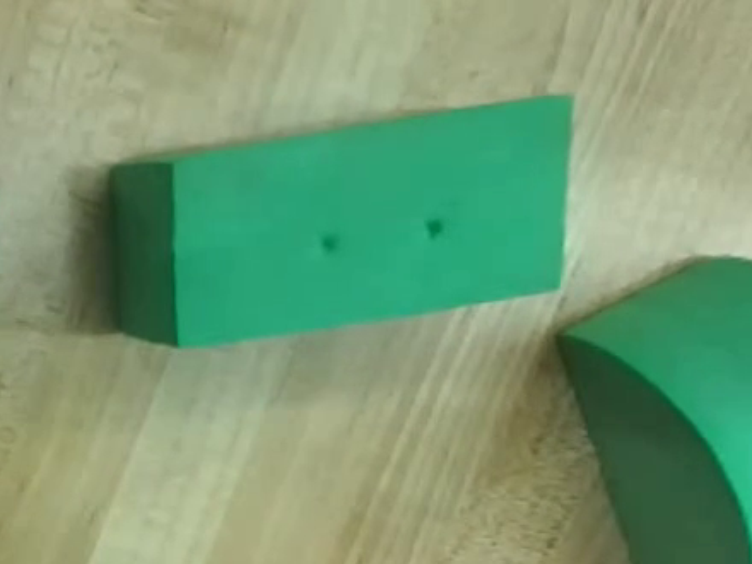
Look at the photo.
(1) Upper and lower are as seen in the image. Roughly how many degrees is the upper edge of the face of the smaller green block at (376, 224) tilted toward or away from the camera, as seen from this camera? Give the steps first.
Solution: Normal (right, down, forward): [0.43, 0.06, -0.90]
Result: toward the camera by 2 deg
